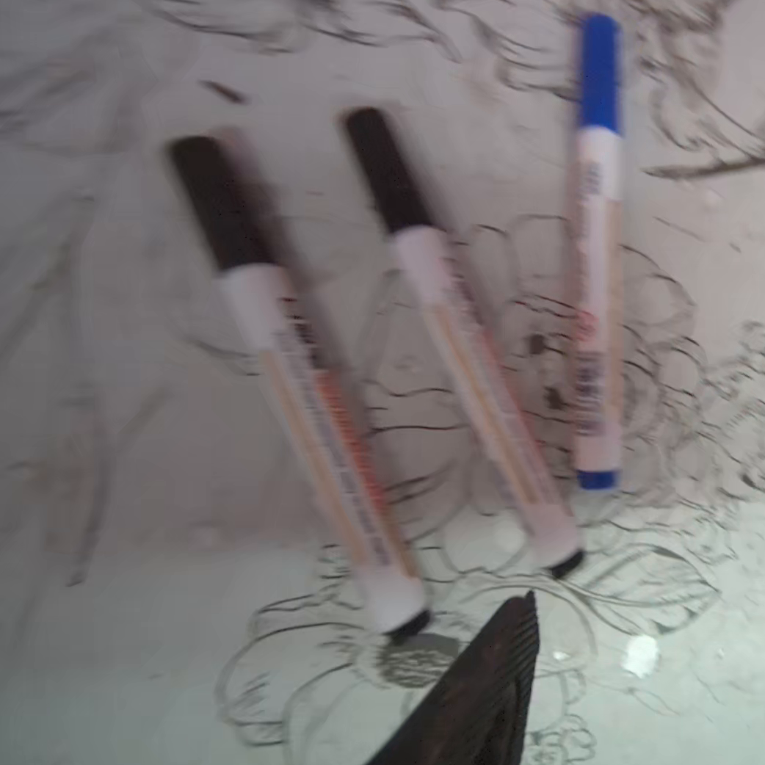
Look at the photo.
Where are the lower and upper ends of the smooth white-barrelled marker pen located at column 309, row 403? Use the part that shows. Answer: column 413, row 632 and column 189, row 136
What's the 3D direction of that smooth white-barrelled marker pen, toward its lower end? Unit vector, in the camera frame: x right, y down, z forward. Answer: (0.38, 0.92, -0.07)
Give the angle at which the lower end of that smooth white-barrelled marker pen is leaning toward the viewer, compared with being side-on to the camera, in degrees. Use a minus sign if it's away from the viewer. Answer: 5
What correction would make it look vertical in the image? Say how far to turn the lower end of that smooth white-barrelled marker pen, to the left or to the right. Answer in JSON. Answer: {"turn": "left", "degrees": 24}
